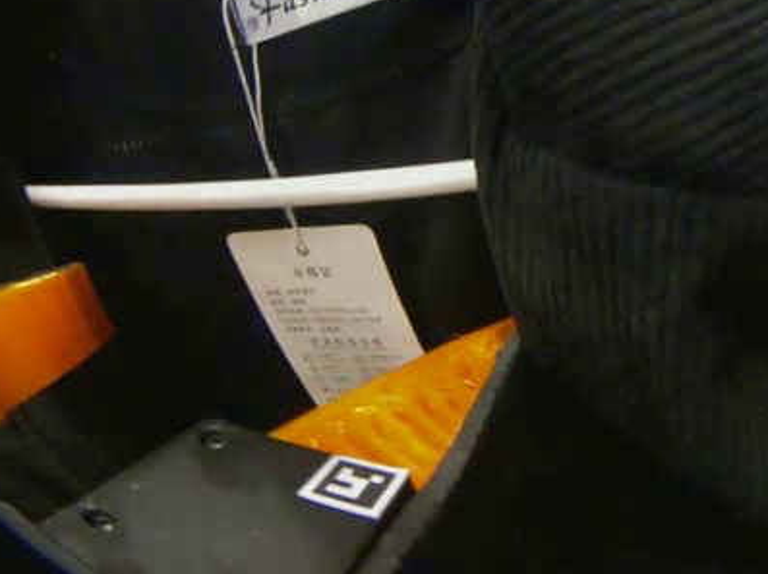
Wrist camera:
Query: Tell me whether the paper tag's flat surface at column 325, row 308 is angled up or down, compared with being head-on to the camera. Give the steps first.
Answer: Normal (right, down, forward): x=-0.35, y=0.49, z=-0.80
Result: Down.
